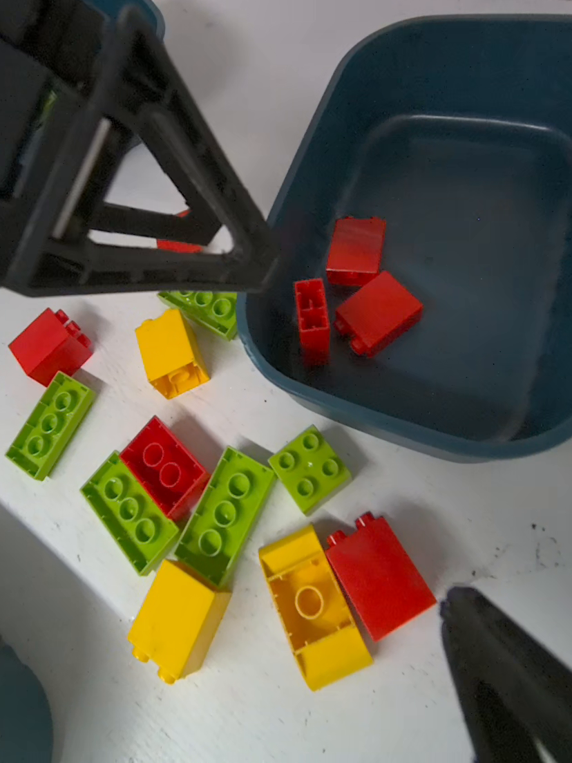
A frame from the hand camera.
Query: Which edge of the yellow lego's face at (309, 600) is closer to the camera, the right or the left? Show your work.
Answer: Normal (right, down, forward): x=-0.19, y=-0.38, z=-0.90
Result: the right edge
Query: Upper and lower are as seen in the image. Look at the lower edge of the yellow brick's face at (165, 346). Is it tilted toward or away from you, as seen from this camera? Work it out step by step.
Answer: Normal (right, down, forward): x=-0.16, y=-0.36, z=-0.92
Result: toward me
